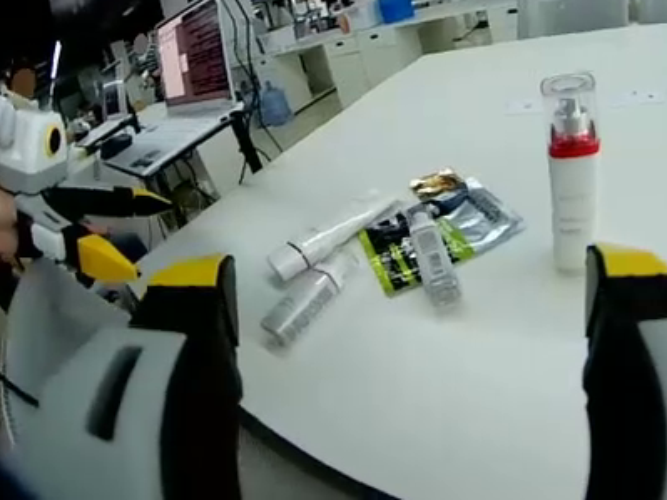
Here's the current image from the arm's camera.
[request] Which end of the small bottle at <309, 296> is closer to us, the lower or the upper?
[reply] lower
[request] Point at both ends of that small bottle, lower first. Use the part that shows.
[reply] <271, 337> and <348, 253>
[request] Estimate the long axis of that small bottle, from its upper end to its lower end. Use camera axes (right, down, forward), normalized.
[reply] [-0.59, 0.65, -0.47]
